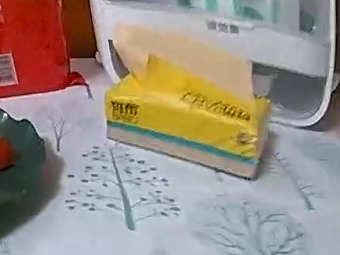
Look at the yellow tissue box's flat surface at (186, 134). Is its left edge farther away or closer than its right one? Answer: farther away
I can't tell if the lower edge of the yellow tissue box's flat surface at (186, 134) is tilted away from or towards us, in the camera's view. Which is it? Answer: away
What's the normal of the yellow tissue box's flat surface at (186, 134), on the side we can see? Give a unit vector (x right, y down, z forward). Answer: x=-0.31, y=0.33, z=-0.89
